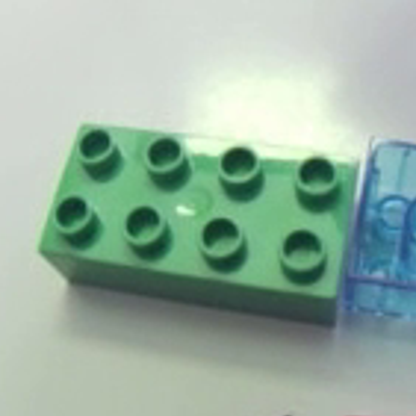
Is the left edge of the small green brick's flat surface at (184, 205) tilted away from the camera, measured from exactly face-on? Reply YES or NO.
YES

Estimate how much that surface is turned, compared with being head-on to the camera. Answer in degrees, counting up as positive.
26

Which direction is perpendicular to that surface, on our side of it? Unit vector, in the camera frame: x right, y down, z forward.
x=-0.16, y=-0.42, z=-0.89

